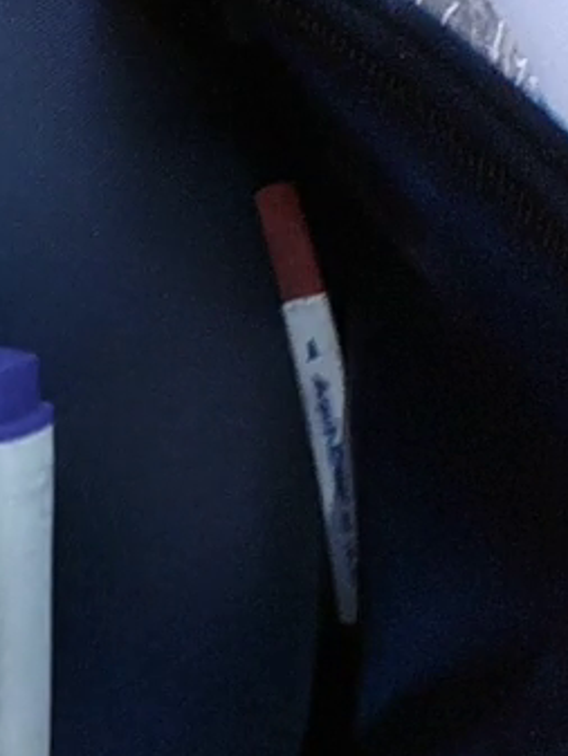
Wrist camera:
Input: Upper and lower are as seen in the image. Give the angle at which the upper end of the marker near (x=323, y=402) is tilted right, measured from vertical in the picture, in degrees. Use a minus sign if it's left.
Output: -10
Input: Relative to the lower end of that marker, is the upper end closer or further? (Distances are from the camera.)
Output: Closer
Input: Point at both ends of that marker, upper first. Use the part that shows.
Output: (x=277, y=184) and (x=351, y=622)
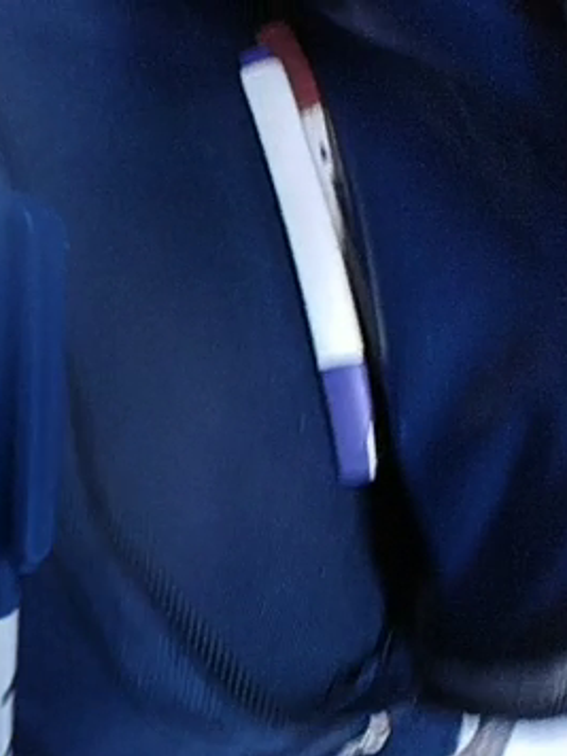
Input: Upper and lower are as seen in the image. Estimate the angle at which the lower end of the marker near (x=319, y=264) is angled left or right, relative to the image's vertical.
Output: 15° right
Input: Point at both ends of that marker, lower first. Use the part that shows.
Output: (x=364, y=484) and (x=251, y=50)
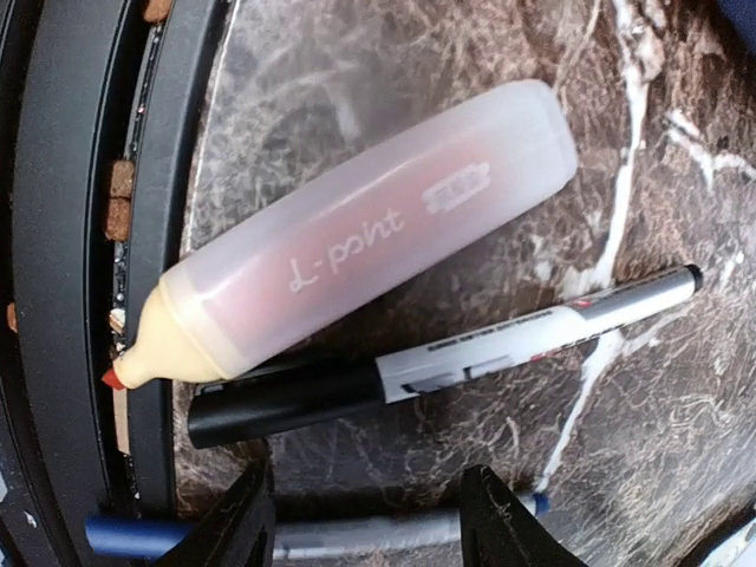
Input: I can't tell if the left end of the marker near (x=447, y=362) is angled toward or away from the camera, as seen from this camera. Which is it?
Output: Toward the camera
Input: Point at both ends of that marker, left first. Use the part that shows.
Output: (x=186, y=421) and (x=702, y=275)
